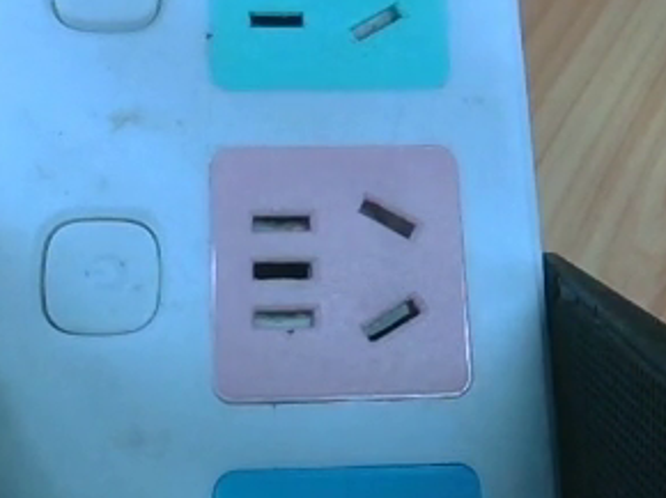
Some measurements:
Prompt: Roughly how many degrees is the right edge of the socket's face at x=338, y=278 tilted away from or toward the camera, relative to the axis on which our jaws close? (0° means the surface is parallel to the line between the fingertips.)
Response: 5 deg away.

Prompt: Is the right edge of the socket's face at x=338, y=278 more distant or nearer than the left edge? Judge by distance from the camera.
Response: More distant.

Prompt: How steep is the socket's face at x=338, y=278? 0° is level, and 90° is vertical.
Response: 0 deg.

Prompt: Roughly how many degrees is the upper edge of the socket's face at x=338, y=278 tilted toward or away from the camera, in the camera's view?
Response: 8 deg away.

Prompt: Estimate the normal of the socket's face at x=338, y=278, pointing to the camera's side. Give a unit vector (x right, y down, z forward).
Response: x=0.14, y=-0.17, z=-0.98

